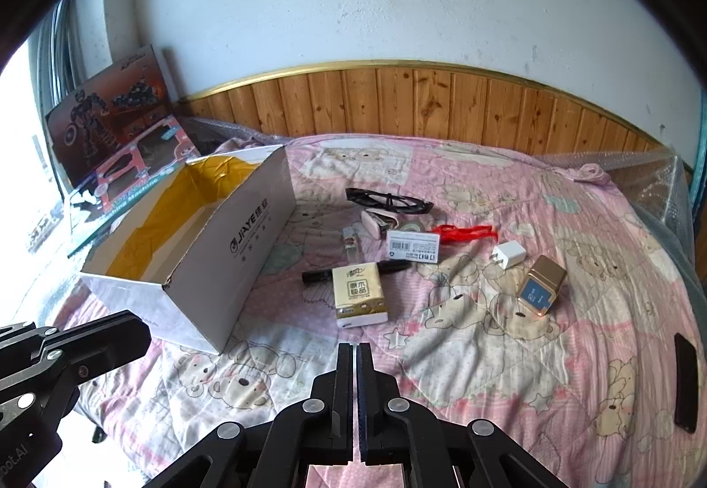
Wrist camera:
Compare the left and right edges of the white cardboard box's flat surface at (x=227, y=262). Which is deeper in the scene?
right

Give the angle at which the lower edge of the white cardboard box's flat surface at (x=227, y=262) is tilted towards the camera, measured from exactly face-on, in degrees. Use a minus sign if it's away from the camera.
-5

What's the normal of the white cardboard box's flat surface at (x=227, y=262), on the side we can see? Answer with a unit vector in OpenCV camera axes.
(0.98, 0.05, -0.18)

